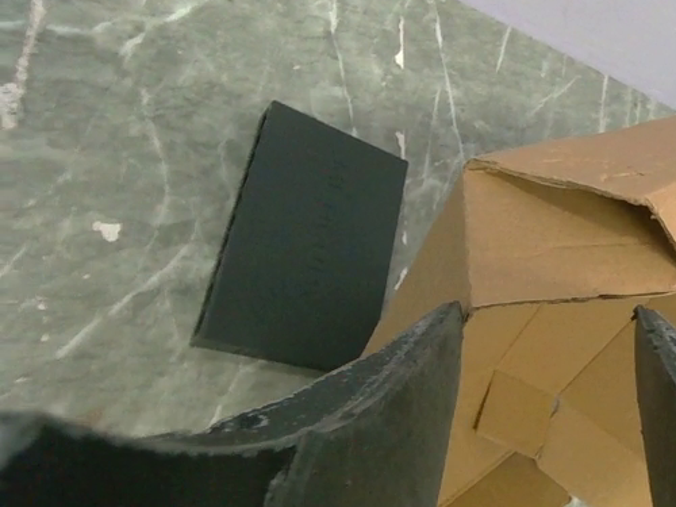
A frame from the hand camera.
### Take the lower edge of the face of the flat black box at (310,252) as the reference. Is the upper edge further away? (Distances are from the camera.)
yes

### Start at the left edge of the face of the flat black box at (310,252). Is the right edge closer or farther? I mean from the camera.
farther

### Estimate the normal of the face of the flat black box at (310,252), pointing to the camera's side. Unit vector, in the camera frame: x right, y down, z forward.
[0.39, -0.25, -0.89]

